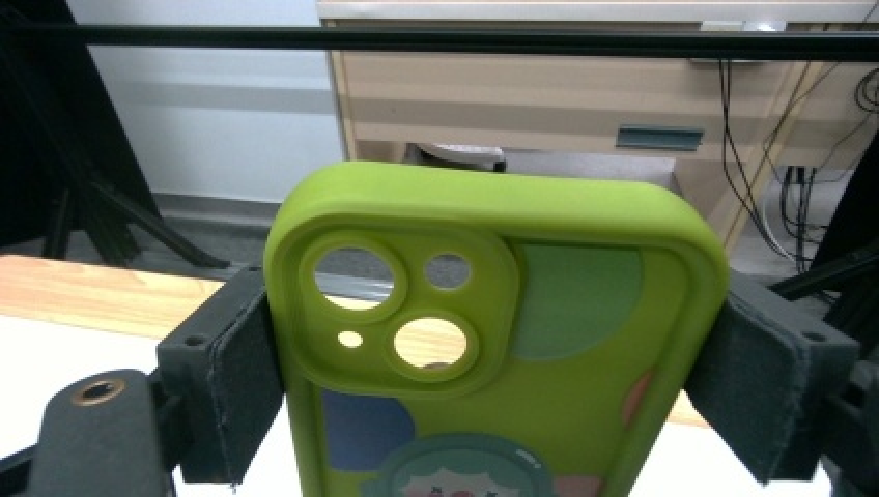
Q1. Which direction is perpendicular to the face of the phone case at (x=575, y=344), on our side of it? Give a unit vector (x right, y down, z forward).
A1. [-0.02, 0.45, -0.89]

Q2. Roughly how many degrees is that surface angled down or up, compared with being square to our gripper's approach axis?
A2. 9° down

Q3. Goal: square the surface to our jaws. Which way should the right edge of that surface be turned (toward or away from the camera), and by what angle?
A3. turn it 2° away from the camera

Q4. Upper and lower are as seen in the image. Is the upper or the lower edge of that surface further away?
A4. the lower edge

